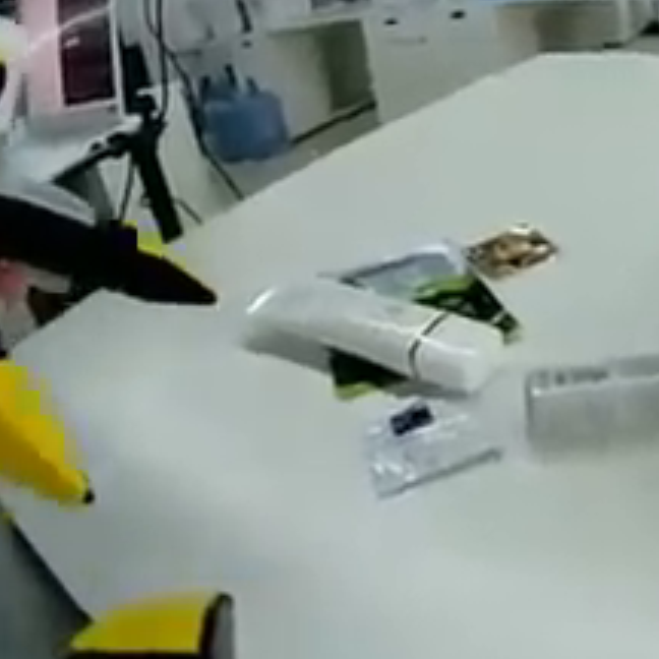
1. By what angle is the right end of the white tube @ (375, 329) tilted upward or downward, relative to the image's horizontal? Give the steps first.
Ends: right (497, 367); left (253, 290)
Result: down by 17°
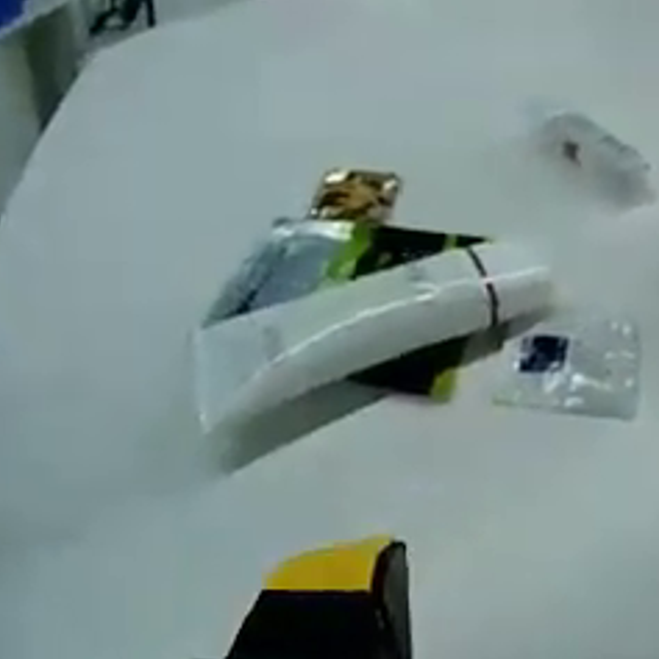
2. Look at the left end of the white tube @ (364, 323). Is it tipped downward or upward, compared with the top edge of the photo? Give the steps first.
Ends: left (190, 390); right (545, 262)
Result: down
